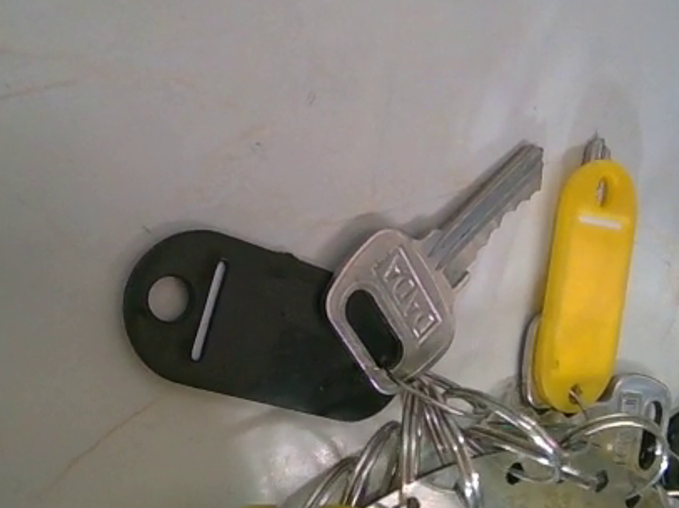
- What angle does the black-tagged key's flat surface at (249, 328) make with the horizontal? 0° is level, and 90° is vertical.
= 2°.
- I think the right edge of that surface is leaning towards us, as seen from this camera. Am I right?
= No.
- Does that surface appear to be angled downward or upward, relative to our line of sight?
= Downward.
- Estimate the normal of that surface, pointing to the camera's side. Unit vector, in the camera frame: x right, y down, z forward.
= [0.49, 0.08, -0.87]
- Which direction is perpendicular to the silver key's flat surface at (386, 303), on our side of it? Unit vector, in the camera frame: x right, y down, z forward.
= [0.61, -0.11, -0.79]
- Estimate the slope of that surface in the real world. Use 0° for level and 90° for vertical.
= 12°.
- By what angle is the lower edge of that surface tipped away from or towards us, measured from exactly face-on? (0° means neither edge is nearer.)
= 3° towards us.
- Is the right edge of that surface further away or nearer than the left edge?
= Further away.
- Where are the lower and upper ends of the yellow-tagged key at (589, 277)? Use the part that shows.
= (568, 413) and (609, 138)
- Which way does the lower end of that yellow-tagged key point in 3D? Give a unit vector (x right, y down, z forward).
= [-0.12, 0.99, -0.02]
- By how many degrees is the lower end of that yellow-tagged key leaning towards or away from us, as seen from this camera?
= 1° towards us.
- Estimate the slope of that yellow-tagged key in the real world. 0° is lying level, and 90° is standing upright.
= 2°.
